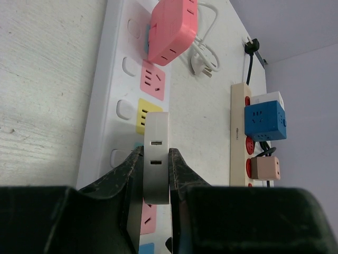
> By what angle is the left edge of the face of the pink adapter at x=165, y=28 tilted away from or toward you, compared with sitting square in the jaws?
Away by 53°.
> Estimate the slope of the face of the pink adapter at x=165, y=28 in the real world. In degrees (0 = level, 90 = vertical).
77°.
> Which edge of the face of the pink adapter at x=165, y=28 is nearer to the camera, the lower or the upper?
Lower.
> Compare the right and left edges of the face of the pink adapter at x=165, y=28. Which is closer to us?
Right.
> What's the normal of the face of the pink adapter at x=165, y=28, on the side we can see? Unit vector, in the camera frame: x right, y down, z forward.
(-0.80, -0.12, -0.59)
